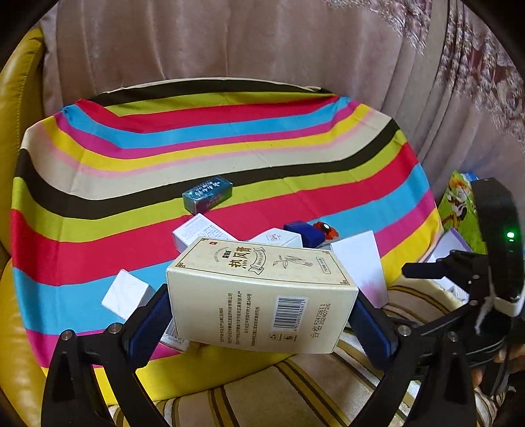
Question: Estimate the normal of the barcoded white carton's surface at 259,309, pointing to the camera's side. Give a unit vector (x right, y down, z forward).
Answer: (-0.03, 0.14, -0.99)

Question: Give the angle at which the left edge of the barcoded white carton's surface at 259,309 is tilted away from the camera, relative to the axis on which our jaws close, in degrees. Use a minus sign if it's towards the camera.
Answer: 4

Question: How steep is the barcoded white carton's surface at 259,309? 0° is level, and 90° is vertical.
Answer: 56 deg.

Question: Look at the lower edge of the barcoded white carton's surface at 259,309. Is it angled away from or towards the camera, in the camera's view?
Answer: Away.

